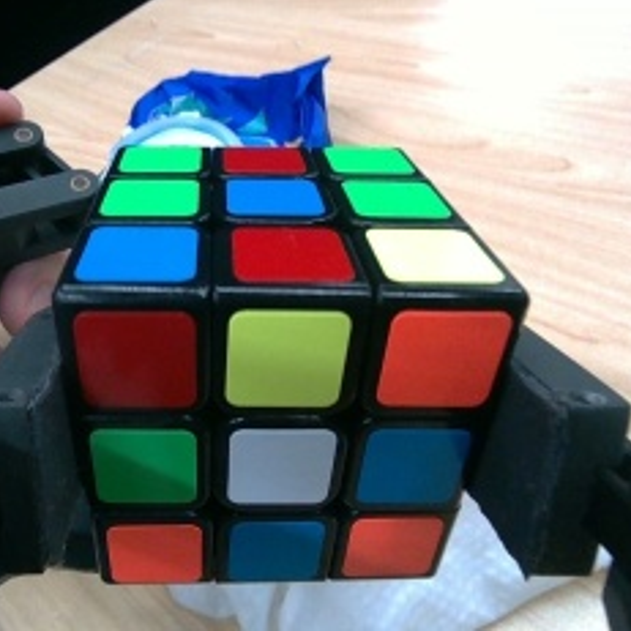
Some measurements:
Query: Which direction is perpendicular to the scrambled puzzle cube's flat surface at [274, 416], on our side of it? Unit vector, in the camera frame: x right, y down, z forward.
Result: x=0.17, y=0.50, z=-0.85
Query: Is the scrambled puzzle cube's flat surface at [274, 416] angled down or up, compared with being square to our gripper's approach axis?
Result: Down
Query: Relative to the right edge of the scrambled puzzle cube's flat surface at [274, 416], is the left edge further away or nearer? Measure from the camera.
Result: Nearer
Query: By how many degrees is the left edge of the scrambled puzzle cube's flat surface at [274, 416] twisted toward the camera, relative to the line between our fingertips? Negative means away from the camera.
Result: 2
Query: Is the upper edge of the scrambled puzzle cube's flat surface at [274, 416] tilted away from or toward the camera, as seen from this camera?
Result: Toward the camera
